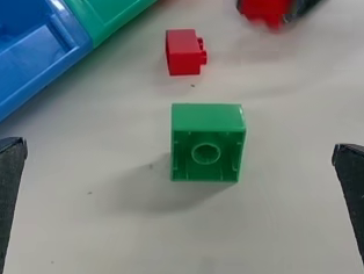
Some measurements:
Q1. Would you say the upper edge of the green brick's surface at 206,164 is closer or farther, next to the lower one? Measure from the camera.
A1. Closer

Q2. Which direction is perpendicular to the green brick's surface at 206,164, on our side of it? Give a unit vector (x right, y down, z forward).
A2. x=-0.02, y=0.62, z=-0.78

